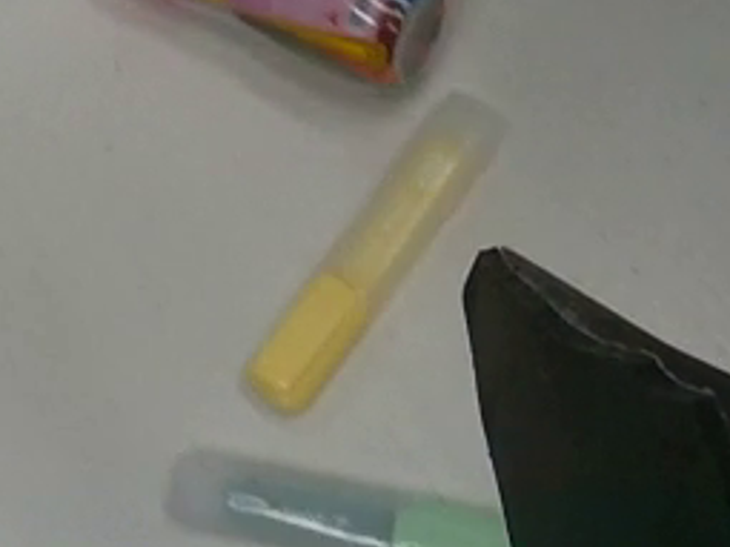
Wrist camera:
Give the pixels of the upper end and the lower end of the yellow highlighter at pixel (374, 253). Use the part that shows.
(485, 104) and (264, 401)
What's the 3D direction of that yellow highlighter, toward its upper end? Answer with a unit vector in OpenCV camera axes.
(0.59, -0.79, 0.14)
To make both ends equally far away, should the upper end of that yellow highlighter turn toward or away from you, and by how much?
Turn it 9 deg toward me
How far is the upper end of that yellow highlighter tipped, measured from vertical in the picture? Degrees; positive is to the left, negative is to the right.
-37
